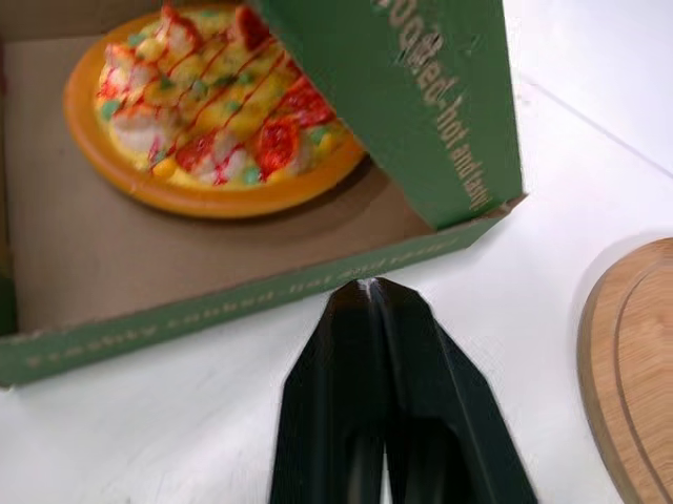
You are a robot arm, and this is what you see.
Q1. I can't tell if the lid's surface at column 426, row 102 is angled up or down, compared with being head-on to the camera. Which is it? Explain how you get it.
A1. Normal (right, down, forward): (0.40, 0.79, -0.48)
Result: down

